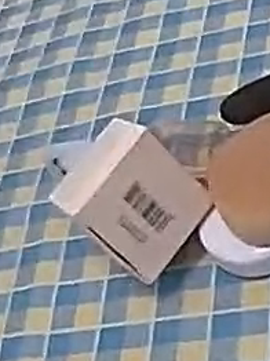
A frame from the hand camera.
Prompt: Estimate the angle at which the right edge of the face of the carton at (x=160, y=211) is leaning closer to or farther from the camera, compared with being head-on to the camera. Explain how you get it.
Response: Normal (right, down, forward): x=0.33, y=0.15, z=-0.93
Result: farther from the camera by 21°

